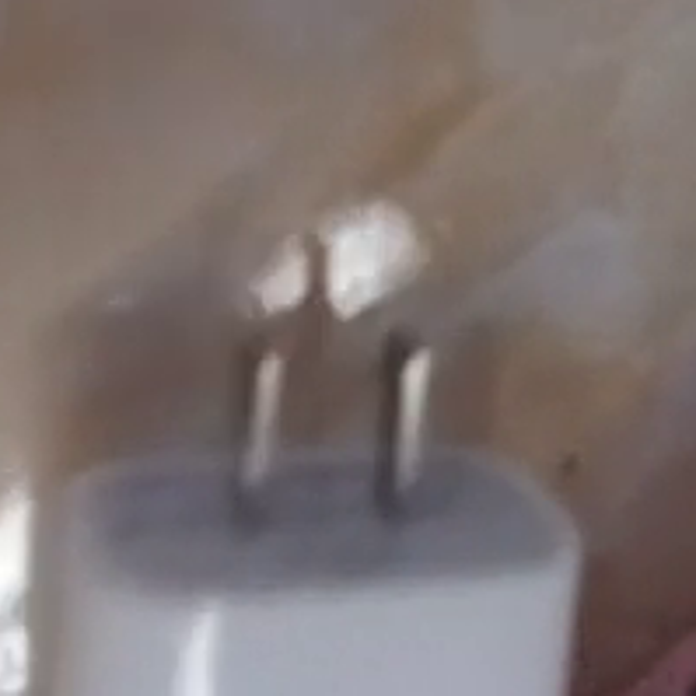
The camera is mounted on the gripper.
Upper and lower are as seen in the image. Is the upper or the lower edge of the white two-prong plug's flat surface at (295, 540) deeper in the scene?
Upper.
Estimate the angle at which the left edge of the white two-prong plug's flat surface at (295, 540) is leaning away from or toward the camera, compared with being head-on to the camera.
3 degrees toward.
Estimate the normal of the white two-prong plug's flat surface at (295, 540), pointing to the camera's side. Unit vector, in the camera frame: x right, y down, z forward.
[0.03, -0.92, -0.38]
